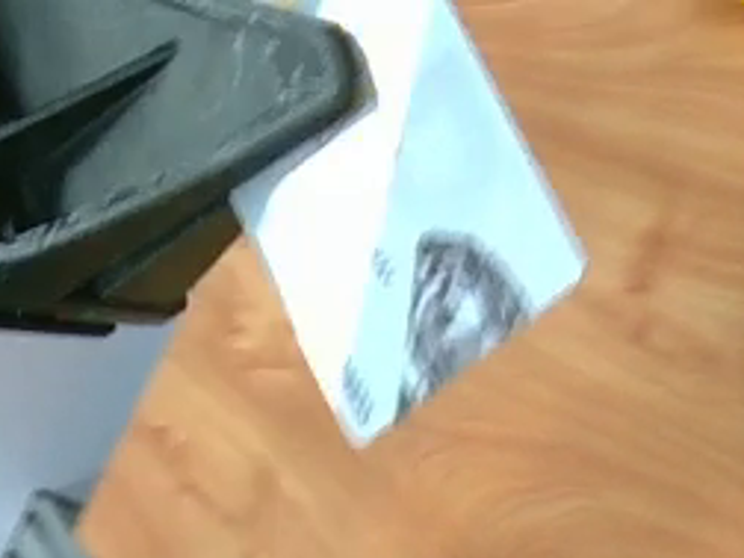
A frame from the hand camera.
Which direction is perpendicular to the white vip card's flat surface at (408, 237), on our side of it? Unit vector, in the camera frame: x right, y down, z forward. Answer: x=-0.54, y=-0.09, z=-0.84
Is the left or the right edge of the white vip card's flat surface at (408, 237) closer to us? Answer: Right.
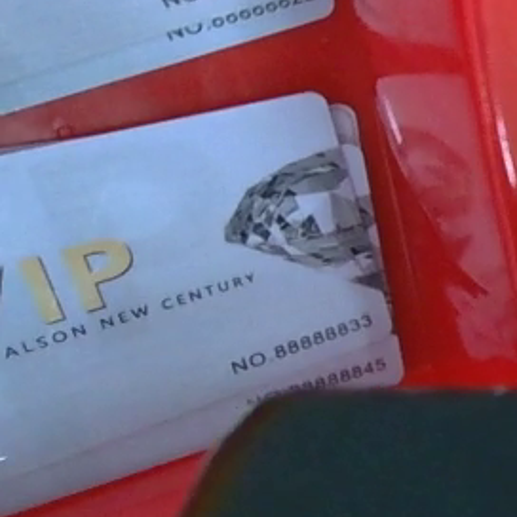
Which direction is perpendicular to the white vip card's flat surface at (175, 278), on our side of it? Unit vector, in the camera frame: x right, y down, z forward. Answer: x=0.06, y=0.23, z=-0.97
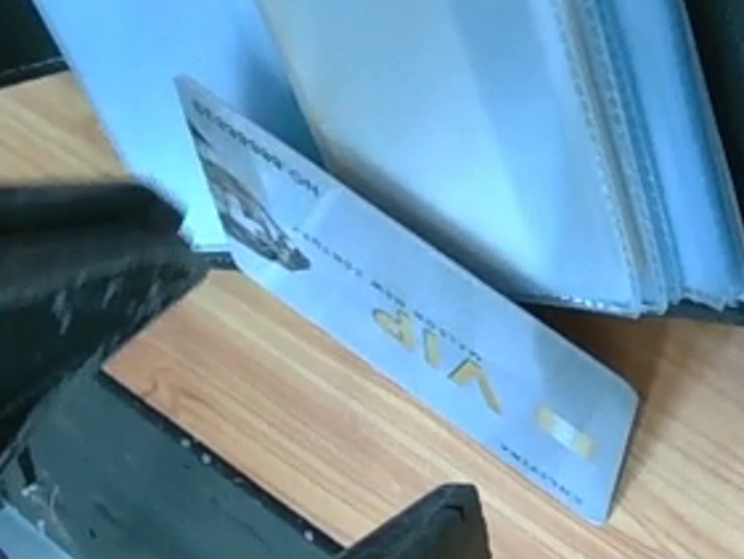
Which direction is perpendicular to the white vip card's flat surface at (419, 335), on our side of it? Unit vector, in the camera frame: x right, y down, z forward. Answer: x=-0.67, y=0.61, z=-0.42
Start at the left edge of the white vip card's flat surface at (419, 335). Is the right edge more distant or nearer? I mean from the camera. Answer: Nearer.
